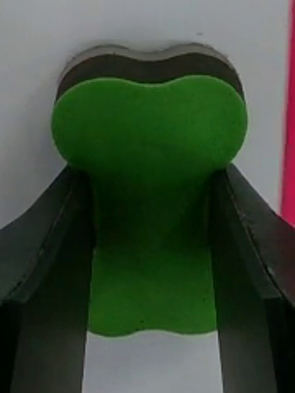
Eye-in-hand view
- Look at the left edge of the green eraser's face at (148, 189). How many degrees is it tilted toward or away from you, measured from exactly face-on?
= Away by 2°
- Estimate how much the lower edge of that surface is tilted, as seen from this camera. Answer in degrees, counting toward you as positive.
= -30
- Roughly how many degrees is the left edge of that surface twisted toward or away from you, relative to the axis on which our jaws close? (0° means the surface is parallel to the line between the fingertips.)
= Away by 1°
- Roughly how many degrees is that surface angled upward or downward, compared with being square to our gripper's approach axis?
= Up by 29°
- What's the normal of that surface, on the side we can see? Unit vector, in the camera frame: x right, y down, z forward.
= [-0.03, 0.51, -0.86]
